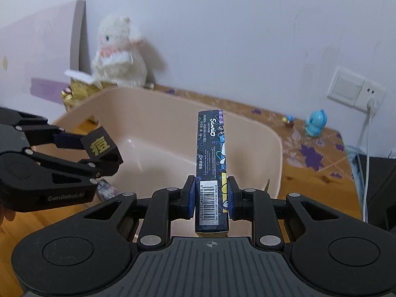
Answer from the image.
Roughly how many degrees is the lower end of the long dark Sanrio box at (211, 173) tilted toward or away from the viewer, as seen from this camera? 33° toward the viewer
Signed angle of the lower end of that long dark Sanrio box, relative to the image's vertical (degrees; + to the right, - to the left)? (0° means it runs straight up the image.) 2
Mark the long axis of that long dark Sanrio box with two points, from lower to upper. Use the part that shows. (214, 237) and (209, 109)
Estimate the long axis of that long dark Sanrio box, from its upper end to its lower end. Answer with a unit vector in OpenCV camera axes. [-0.01, 0.80, -0.60]
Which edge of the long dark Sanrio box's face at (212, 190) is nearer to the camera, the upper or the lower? the lower edge
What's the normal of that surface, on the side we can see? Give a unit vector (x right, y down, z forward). [-0.15, -0.60, -0.79]
